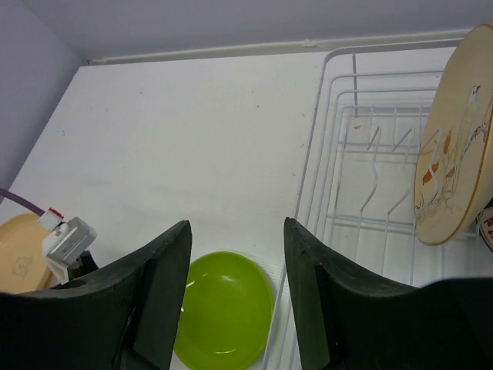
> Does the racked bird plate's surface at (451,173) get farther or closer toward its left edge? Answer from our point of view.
Farther
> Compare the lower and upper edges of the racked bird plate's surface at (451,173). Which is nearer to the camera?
Lower
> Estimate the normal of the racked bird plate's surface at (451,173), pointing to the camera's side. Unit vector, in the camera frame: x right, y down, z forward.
[-0.93, -0.25, 0.28]
